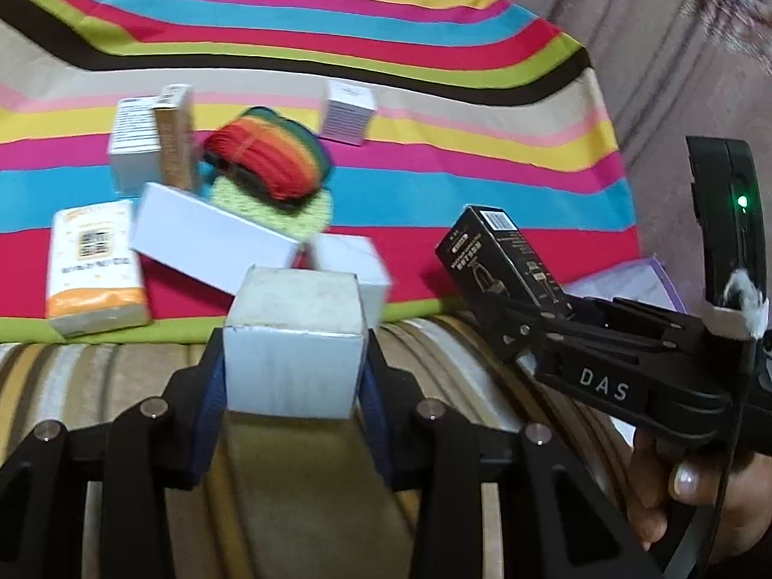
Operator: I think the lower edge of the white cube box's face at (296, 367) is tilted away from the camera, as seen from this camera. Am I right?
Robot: yes
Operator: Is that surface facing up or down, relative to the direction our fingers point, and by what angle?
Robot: 0°
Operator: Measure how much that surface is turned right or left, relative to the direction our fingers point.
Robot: 4° left
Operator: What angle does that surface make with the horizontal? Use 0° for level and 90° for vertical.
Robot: 56°
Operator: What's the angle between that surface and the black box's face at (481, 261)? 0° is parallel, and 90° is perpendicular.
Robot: 58°
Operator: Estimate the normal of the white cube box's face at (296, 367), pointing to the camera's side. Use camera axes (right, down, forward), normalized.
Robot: [0.18, 0.39, -0.90]
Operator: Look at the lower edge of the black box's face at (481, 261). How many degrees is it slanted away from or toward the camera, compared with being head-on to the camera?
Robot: 2° toward
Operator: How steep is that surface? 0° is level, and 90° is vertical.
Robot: 74°
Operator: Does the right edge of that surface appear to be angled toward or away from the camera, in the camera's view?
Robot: toward
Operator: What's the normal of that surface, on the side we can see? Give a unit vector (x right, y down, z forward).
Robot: [-0.70, 0.01, -0.71]
